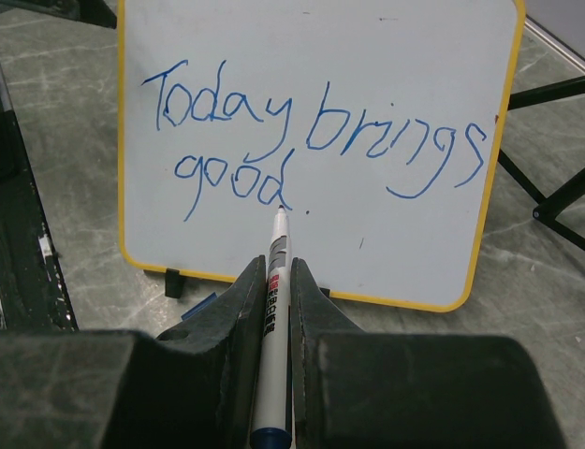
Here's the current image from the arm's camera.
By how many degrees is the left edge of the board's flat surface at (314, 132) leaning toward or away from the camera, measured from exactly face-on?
Away by 6°.
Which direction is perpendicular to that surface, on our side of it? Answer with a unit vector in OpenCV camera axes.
x=-0.16, y=0.19, z=-0.97
